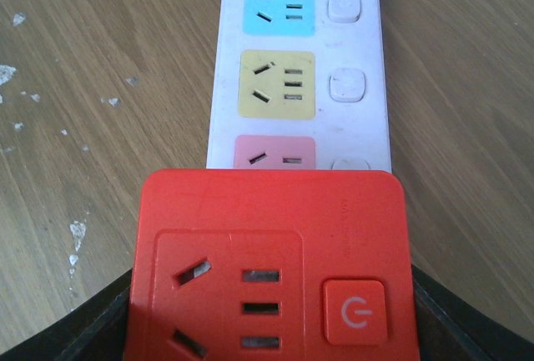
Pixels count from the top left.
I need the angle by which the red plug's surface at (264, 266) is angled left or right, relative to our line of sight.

left by 2°

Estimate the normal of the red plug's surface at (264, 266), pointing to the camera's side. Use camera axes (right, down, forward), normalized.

(-0.03, -0.20, -0.98)

